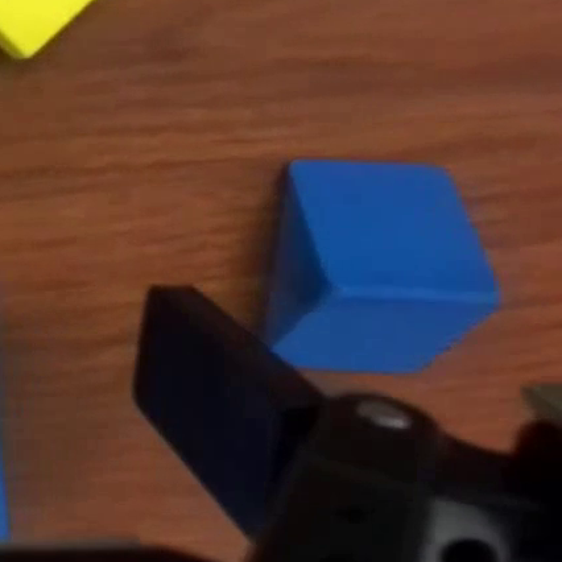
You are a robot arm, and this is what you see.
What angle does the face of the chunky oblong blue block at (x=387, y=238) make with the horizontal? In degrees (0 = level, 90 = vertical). 42 deg
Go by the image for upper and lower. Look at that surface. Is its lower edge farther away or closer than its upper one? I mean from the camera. Closer
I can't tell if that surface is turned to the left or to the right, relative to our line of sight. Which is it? Right
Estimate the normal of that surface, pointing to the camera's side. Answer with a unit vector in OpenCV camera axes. (0.35, -0.51, -0.78)
